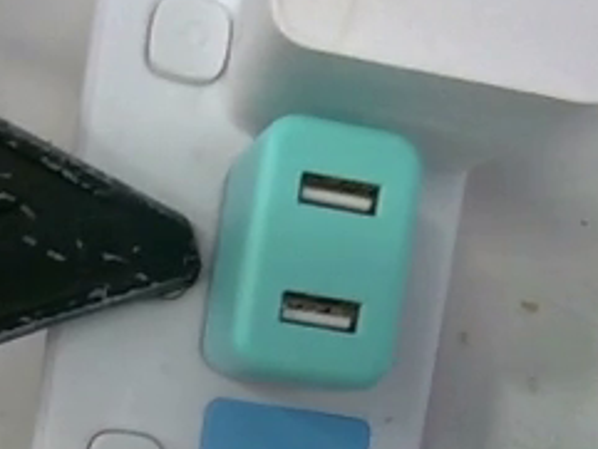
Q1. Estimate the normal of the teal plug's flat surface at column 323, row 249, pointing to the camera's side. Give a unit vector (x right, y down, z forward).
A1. x=0.15, y=-0.02, z=-0.99

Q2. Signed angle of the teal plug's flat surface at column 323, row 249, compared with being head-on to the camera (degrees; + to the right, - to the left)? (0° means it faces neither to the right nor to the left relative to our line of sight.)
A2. 10

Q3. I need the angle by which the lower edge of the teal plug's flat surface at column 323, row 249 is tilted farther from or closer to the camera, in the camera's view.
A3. 0°.

